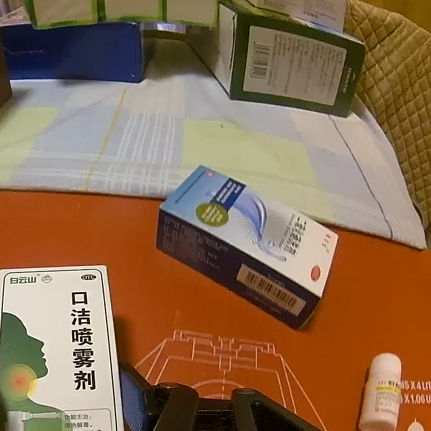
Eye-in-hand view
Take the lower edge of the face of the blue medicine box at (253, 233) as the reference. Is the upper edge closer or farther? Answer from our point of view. Farther
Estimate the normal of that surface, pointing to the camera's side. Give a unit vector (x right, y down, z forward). (0.19, -0.72, -0.67)
